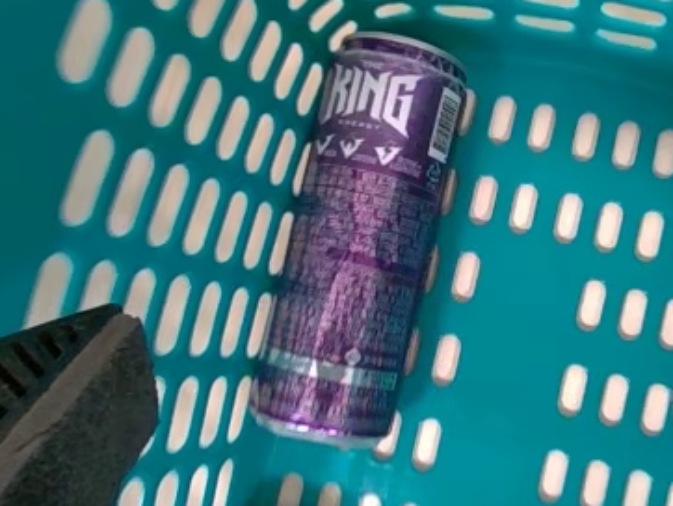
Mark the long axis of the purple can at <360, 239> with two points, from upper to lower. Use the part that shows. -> <405, 36> and <316, 441>
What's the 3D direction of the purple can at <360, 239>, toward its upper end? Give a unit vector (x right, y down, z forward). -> [0.21, -0.98, 0.01]
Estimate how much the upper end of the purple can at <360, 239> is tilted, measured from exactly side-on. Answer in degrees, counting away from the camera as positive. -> 2
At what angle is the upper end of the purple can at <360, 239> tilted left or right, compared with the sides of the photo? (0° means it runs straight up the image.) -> right by 12°
